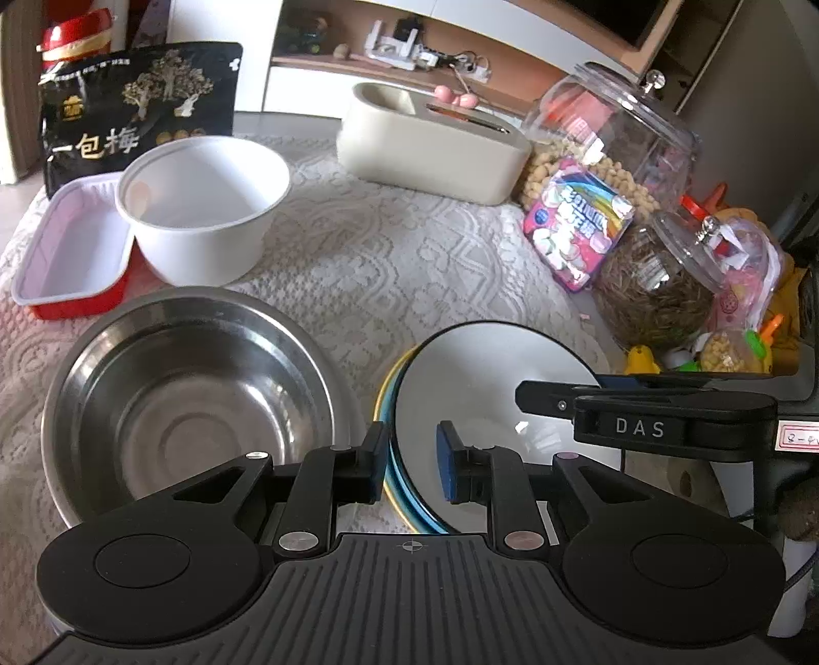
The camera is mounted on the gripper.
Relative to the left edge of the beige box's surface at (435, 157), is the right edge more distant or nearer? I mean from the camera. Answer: more distant
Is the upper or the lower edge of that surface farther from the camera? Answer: the lower edge
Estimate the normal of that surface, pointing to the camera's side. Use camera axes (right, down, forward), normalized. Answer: (0.09, 0.82, -0.57)
